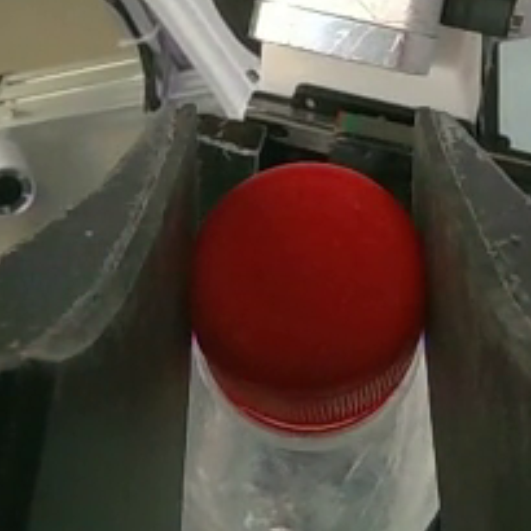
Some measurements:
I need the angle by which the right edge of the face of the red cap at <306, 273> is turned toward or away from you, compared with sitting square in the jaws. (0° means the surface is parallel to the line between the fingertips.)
4 degrees away from me
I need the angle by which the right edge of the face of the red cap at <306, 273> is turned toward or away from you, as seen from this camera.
3 degrees away from me
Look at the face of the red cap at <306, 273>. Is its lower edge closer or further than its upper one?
closer
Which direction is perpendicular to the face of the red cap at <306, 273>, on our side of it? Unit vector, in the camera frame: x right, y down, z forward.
x=0.01, y=-0.36, z=-0.93
